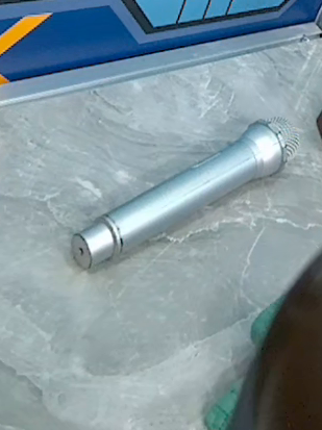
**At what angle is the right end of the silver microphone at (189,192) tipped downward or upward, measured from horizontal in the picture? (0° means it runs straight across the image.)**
30° up

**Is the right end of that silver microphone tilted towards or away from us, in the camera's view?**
away

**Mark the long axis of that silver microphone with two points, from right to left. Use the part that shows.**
(295,130) and (74,259)

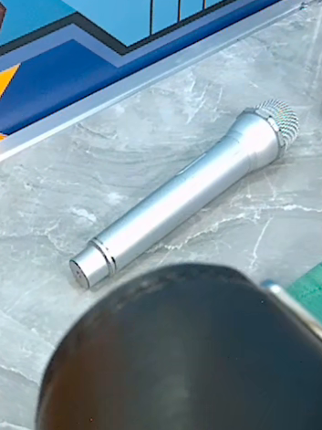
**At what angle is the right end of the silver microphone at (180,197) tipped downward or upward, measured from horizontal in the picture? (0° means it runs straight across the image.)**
37° up

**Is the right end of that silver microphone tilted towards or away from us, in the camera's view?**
away

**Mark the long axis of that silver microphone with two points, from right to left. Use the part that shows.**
(293,110) and (75,277)

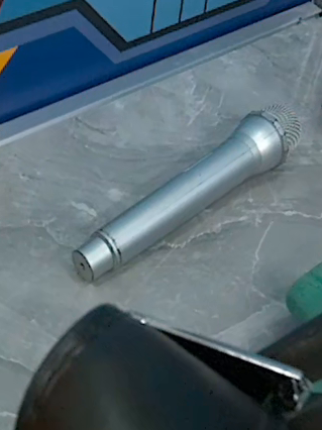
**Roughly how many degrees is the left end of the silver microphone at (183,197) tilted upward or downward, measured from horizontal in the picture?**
36° down

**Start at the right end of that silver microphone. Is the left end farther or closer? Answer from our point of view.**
closer

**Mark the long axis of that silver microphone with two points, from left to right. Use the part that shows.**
(75,274) and (297,115)

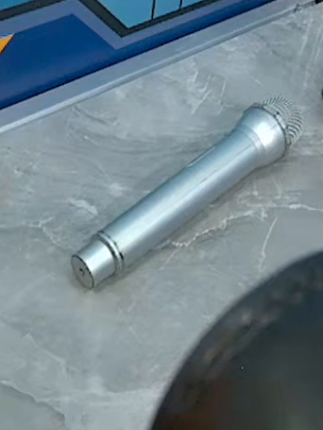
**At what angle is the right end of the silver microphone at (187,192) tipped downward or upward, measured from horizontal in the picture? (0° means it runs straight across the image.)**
38° up

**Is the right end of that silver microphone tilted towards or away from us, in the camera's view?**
away

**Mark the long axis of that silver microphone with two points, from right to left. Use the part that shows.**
(295,108) and (76,278)

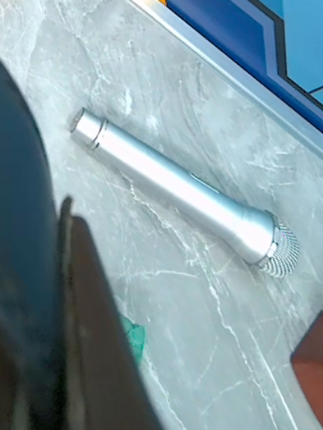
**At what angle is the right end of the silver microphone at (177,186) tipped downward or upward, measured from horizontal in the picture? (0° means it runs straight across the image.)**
33° down

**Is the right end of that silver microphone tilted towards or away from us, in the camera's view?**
away

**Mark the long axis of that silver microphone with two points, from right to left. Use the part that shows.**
(297,265) and (75,118)

